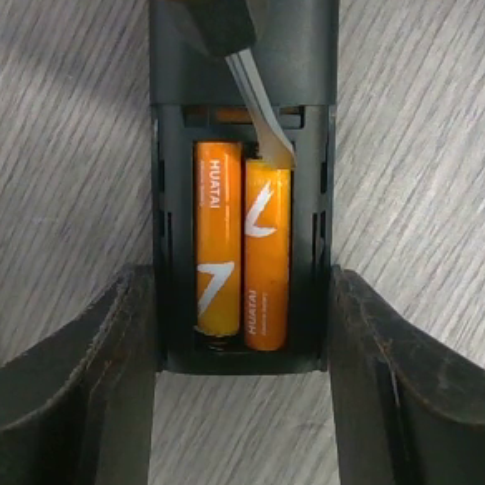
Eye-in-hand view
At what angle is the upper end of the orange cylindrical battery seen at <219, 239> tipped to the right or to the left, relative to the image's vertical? 1° to the right
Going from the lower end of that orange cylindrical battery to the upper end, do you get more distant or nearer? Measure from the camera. Nearer
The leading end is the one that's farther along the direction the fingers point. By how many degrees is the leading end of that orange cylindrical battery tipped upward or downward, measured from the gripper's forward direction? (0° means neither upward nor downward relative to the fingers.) 46° upward
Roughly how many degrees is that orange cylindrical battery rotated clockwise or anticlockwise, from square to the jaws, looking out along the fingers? 1° clockwise
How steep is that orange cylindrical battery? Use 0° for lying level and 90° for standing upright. 2°
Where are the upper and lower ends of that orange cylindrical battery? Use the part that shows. <220, 143> and <218, 336>
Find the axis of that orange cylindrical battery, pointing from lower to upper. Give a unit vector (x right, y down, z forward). (0.01, -0.98, -0.18)
